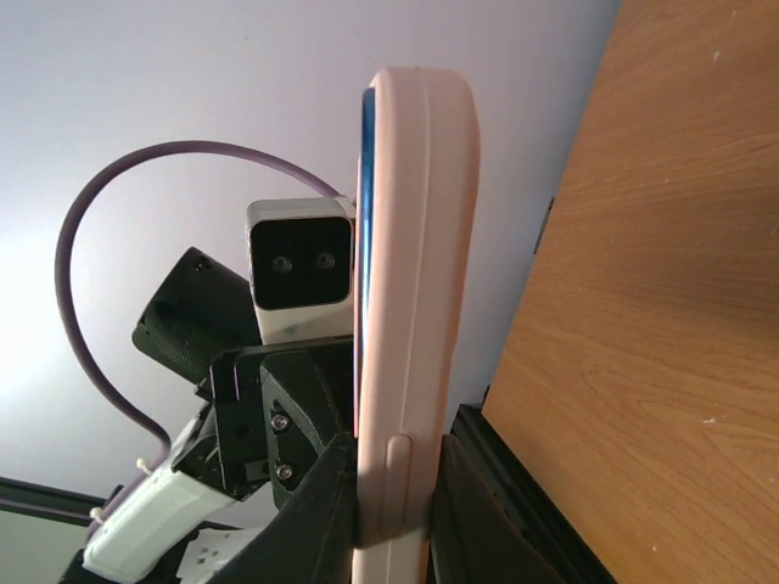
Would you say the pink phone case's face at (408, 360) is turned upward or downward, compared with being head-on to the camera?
Down.
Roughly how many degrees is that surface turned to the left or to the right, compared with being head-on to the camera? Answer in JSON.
{"direction": "right", "degrees": 9}
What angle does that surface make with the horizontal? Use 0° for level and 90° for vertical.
87 deg.
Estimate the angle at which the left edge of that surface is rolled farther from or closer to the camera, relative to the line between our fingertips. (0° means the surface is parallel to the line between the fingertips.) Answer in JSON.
{"direction": "closer", "degrees": 7}
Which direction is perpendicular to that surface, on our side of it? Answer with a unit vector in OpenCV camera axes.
[0.10, 0.31, -0.95]
